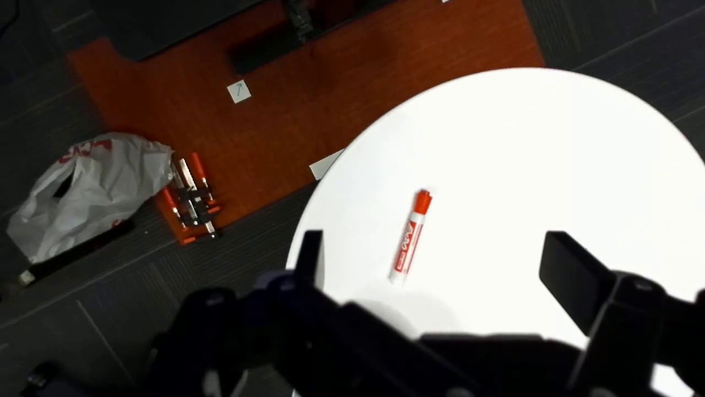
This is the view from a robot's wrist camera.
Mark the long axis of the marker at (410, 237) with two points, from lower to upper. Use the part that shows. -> (395, 284) and (425, 190)
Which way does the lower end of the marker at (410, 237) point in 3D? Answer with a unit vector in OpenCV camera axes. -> x=-0.28, y=0.95, z=0.17
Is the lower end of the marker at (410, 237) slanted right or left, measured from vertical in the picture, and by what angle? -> 18° left
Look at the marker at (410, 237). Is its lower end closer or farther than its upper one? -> farther
